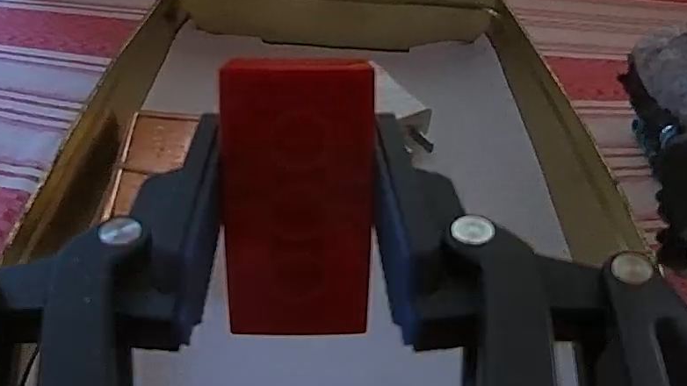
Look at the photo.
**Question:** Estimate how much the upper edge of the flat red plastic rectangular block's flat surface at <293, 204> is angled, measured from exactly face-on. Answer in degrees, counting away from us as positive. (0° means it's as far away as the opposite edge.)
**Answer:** -24

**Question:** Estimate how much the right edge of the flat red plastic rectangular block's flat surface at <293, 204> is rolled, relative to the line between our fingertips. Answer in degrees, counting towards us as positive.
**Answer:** 0

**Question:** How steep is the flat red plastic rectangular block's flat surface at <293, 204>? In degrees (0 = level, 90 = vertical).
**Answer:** 67 deg

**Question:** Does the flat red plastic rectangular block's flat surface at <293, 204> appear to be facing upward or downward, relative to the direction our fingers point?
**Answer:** upward

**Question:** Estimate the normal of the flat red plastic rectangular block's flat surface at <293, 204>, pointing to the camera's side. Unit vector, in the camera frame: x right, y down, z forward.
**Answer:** (0.10, 0.38, -0.92)

